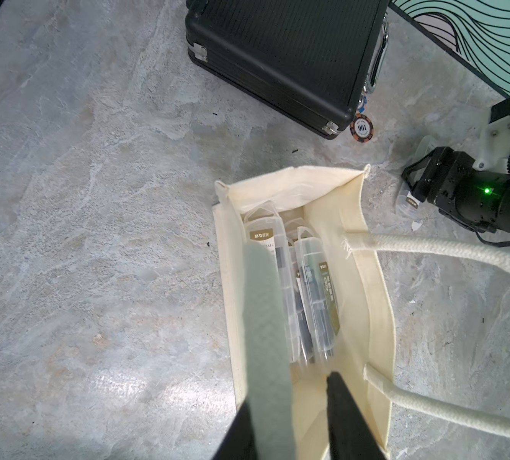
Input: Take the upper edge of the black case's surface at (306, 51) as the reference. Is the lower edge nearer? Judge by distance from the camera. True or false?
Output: true
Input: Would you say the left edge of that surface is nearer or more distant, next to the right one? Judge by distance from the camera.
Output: nearer
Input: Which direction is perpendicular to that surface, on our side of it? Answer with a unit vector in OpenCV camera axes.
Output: (0.14, -0.12, -0.98)
